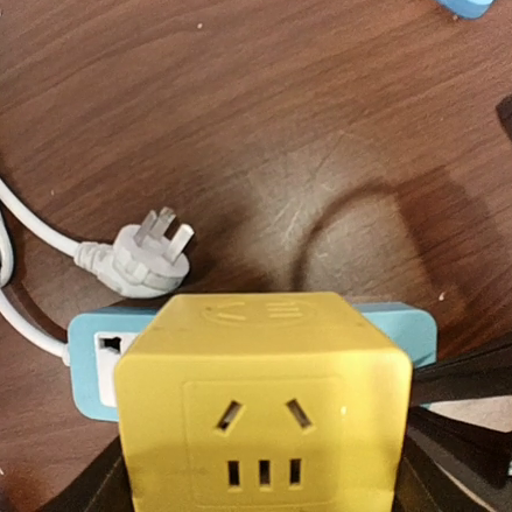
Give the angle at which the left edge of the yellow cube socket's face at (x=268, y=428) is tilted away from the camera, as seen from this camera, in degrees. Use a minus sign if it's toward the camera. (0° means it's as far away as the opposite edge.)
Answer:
-4
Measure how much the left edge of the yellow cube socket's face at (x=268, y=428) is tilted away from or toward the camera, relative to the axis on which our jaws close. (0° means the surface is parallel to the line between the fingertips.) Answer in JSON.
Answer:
{"direction": "toward", "degrees": 3}
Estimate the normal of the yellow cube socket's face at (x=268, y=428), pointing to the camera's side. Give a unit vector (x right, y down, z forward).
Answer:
[0.02, 0.02, -1.00]
